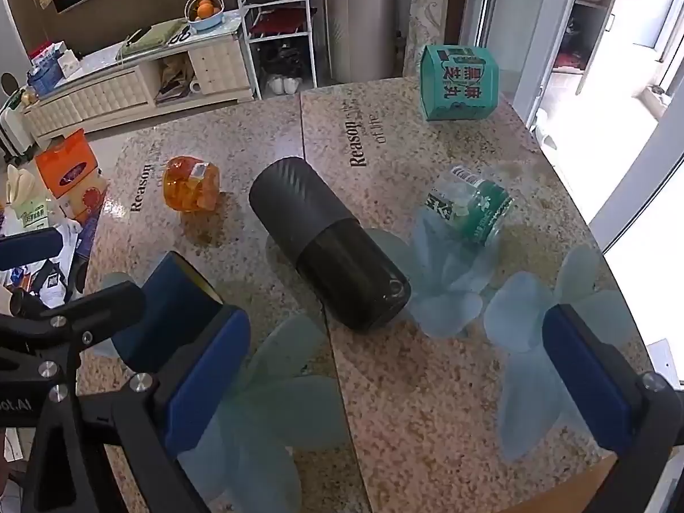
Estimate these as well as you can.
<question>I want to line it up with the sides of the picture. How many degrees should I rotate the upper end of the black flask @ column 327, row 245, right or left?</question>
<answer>turn it right by 38 deg</answer>
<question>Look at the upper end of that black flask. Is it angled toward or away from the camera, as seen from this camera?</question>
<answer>away</answer>
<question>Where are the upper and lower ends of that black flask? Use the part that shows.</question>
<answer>column 268, row 166 and column 389, row 321</answer>
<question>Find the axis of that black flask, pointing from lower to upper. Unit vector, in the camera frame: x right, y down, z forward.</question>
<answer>x=-0.59, y=-0.74, z=0.32</answer>
